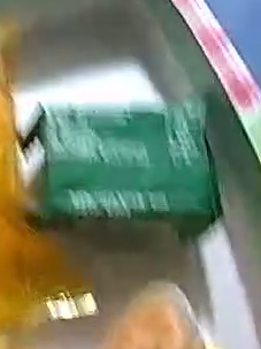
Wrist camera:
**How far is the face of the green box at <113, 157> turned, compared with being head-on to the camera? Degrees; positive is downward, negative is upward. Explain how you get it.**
Normal (right, down, forward): (0.38, -0.40, -0.83)
Result: -27

